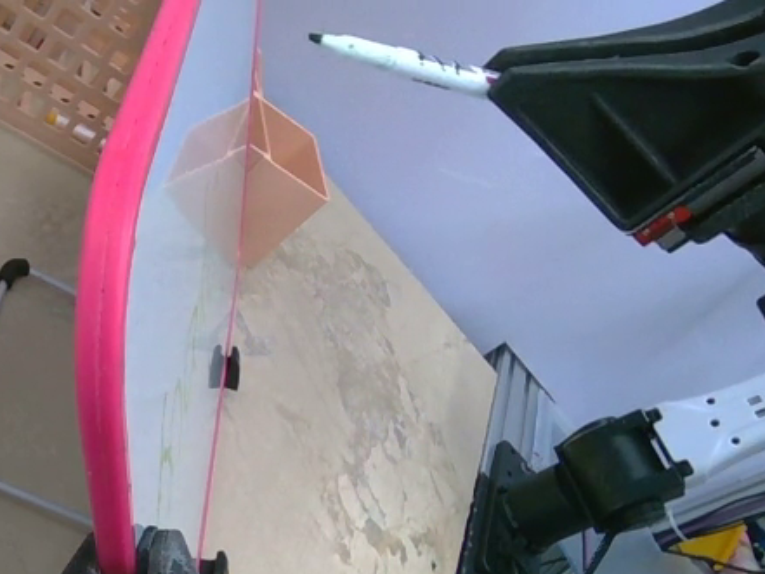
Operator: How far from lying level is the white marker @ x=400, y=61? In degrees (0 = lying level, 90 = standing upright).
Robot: 25 deg
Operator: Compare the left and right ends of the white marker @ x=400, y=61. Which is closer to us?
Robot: left
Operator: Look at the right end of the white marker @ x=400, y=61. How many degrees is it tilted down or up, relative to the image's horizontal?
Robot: down by 16 deg
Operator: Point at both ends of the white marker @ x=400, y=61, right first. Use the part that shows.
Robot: x=493, y=88 and x=309, y=35
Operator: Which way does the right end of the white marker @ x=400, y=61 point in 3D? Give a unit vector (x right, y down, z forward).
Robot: (0.92, 0.26, 0.28)
